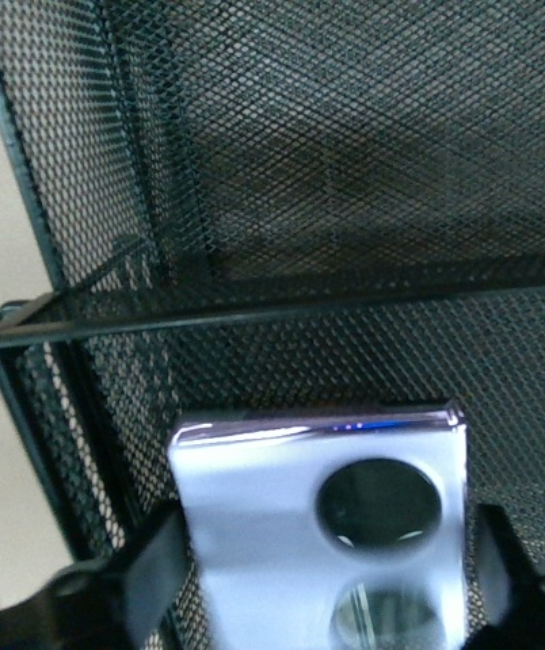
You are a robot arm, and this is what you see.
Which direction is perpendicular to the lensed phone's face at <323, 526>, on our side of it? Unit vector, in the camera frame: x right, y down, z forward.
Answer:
x=-0.17, y=0.21, z=-0.96
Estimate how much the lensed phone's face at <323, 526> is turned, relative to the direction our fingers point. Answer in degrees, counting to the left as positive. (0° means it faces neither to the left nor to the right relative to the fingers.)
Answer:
0
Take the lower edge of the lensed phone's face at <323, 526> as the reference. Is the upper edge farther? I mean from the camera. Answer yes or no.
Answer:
no
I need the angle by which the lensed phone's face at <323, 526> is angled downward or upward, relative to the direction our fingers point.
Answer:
6° downward
